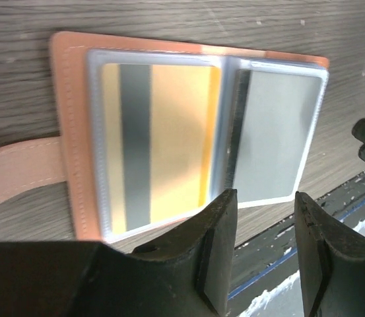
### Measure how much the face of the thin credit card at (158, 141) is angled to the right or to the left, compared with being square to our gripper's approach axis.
To the right by 38 degrees

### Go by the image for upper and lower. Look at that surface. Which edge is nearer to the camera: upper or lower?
The upper edge

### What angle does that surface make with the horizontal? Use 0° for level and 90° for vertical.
3 degrees

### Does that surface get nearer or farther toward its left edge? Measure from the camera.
Nearer

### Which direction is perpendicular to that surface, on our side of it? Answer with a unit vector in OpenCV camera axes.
x=0.39, y=0.45, z=-0.80

